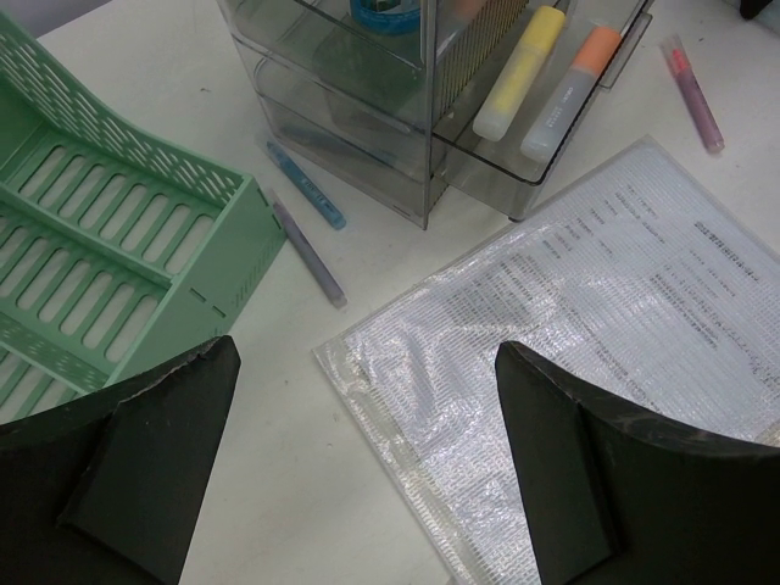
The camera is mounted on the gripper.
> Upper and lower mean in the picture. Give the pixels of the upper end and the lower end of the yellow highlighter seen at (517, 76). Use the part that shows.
(556, 8) and (482, 136)
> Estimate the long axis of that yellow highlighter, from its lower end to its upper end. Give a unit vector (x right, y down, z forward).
(0.48, -0.84, 0.24)
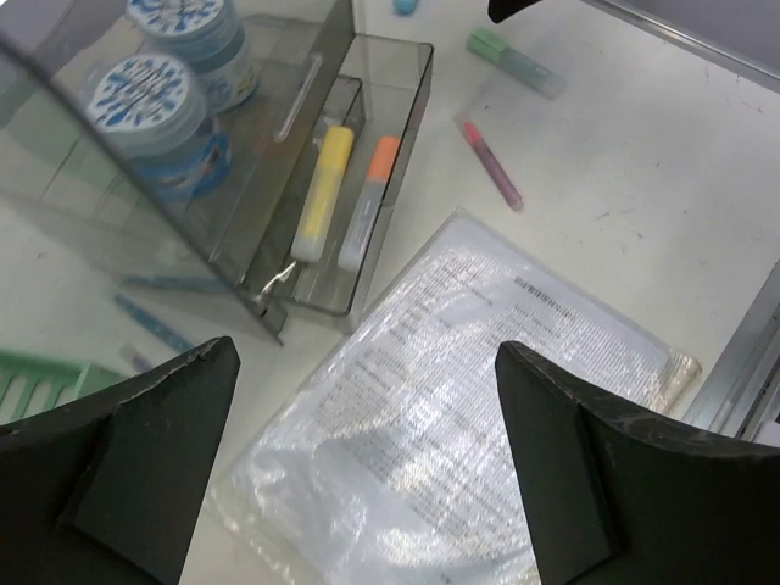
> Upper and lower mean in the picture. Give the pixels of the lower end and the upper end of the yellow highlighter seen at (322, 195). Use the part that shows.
(303, 261) and (343, 126)
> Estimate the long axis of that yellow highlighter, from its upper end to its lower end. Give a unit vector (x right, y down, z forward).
(-0.22, 0.93, -0.30)
